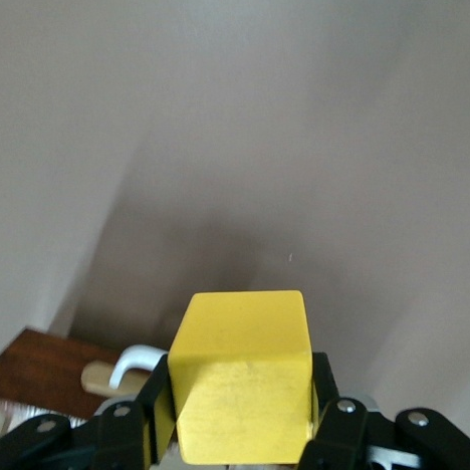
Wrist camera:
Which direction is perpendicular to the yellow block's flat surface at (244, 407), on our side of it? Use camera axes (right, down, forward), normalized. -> [-0.15, 0.26, -0.96]
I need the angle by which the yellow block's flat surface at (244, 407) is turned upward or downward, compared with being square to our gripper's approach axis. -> down by 8°
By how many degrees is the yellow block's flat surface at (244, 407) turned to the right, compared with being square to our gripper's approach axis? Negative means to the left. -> -4
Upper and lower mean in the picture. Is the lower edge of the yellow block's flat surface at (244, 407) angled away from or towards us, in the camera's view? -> away
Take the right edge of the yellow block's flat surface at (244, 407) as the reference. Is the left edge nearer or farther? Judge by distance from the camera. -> farther
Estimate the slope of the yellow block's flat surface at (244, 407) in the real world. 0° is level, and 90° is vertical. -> 9°
